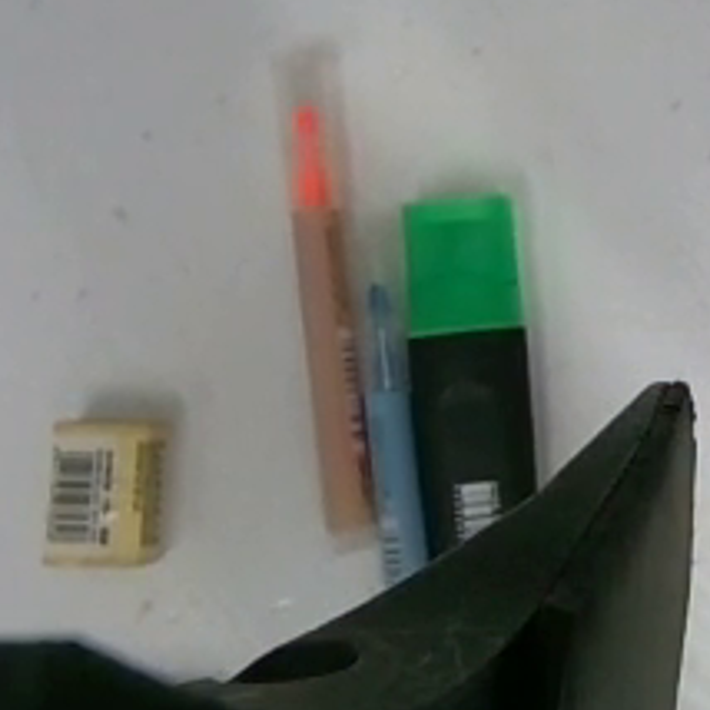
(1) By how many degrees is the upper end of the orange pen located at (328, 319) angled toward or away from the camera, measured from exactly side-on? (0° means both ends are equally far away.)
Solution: away by 5 degrees
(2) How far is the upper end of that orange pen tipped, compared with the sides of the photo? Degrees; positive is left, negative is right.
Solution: 6
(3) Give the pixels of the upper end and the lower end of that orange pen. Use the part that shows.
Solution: (305, 107) and (352, 532)
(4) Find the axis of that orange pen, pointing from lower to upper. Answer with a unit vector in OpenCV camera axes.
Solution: x=-0.12, y=-0.99, z=0.06
